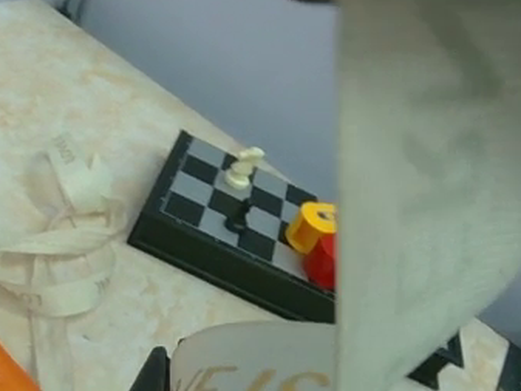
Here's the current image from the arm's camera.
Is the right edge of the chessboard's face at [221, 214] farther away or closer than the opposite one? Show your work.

Normal (right, down, forward): (0.44, -0.74, -0.52)
Result: farther away

